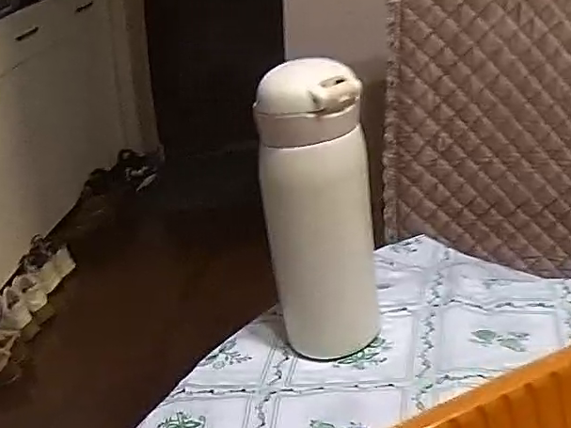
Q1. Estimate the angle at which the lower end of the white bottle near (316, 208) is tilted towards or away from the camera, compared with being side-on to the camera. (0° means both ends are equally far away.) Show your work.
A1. Ends: lower (337, 358); upper (307, 57)
Axis, upper to lower (right, down, forward): x=0.15, y=0.90, z=0.41
Result: away by 26°

